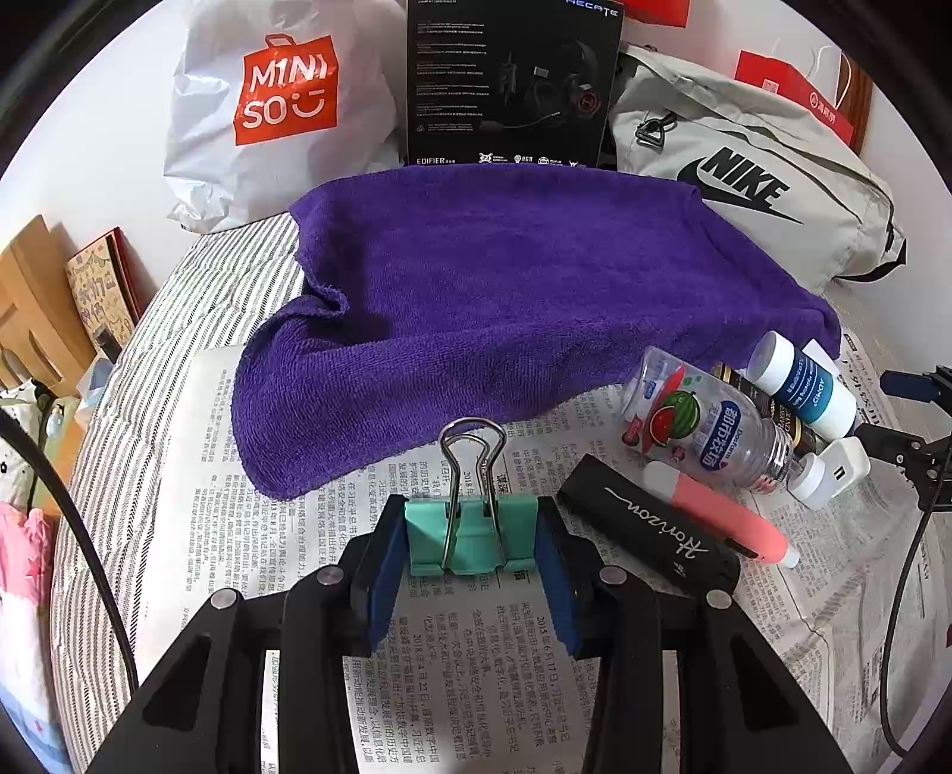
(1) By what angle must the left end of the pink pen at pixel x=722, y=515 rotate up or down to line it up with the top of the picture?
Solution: turn it down by 32 deg
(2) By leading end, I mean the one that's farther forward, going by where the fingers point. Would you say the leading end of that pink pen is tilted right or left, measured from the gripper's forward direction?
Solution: left
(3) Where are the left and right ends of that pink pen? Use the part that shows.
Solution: x=644, y=468 and x=796, y=563
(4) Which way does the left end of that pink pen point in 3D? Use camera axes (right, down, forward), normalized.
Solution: [-0.82, -0.46, 0.33]
